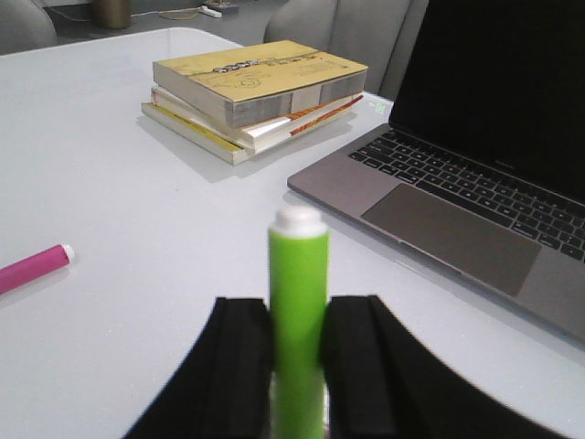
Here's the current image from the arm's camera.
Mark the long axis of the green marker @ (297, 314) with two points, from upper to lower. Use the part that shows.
(296, 206) and (298, 438)
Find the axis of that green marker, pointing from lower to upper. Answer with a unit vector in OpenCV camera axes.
x=-0.01, y=-0.94, z=-0.33
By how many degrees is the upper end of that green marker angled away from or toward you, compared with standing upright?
Away from me by 18°.
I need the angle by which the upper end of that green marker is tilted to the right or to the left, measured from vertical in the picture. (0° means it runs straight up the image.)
To the left by 1°.
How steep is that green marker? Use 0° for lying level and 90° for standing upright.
71°.
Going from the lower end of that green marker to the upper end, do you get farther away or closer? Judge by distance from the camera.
Closer.
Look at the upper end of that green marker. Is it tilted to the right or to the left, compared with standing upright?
To the left.
